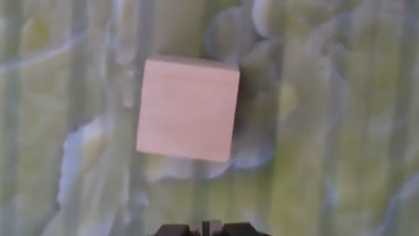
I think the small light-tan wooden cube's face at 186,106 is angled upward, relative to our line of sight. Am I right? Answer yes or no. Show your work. Normal (right, down, forward): x=-0.01, y=0.17, z=-0.98
Result: No.
